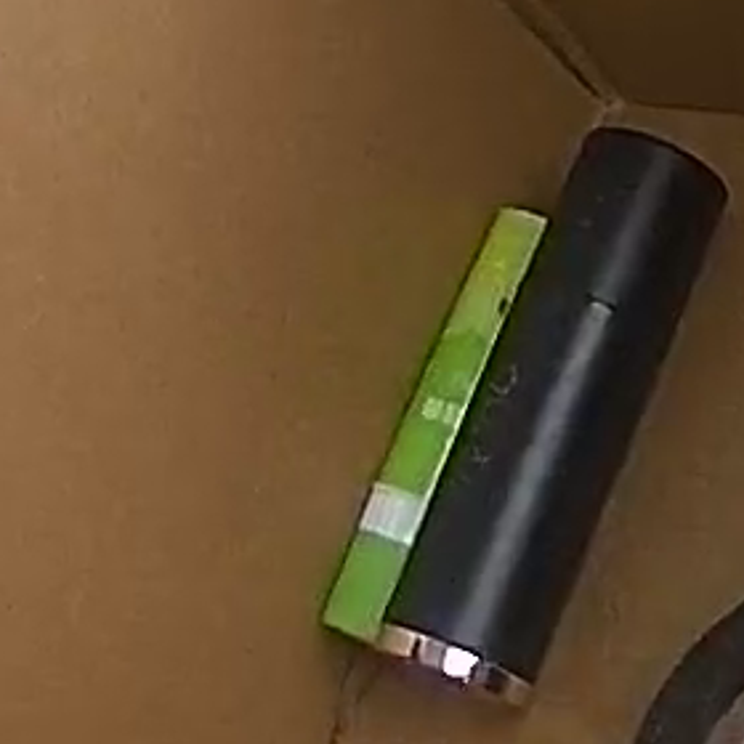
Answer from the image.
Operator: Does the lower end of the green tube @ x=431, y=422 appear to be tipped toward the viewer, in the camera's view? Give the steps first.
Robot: Ends: lower x=343, y=641; upper x=526, y=206
Axis, upper to lower (right, down, forward): x=-0.41, y=0.90, z=-0.16
Result: yep
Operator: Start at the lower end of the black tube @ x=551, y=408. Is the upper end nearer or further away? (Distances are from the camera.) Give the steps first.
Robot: Ends: upper x=664, y=140; lower x=447, y=679
Axis, lower to upper (right, down, forward): x=0.40, y=-0.90, z=0.16
Result: further away
